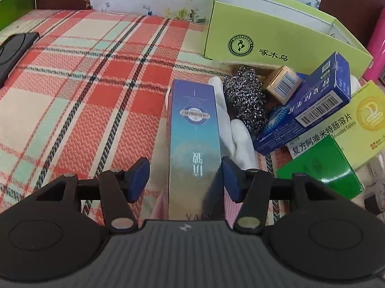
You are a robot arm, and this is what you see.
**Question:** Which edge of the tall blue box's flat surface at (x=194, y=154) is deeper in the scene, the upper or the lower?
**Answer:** the upper edge

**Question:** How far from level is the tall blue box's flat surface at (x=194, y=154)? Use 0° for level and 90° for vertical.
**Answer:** 6 deg

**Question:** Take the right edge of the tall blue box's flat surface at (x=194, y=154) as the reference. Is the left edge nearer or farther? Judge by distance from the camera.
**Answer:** nearer

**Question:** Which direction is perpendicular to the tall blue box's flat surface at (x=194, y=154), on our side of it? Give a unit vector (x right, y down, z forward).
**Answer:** [0.23, -0.47, -0.85]

